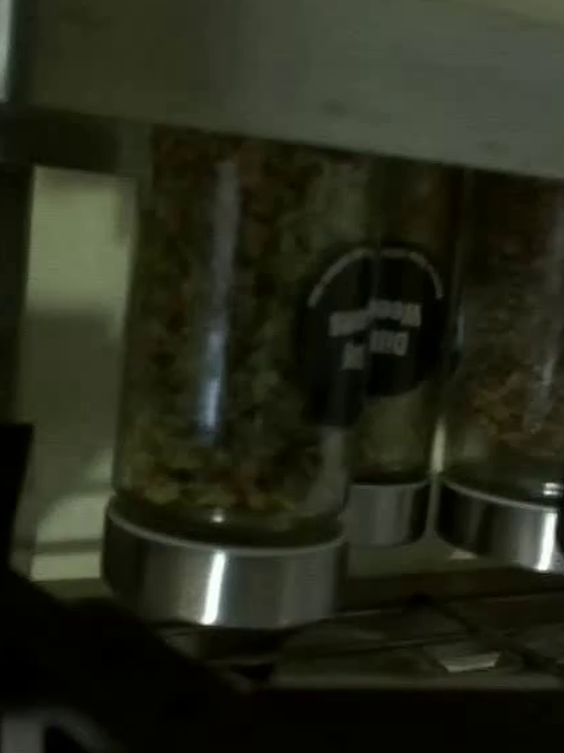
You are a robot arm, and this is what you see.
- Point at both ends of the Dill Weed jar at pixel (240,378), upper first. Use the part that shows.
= (261,134) and (220,625)
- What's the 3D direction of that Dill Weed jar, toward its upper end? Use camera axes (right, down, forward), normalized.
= x=0.09, y=-0.99, z=-0.10
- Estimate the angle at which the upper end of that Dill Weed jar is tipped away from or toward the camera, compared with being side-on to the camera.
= toward by 6 degrees
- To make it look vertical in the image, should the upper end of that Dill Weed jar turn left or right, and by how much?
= turn it left by 5 degrees
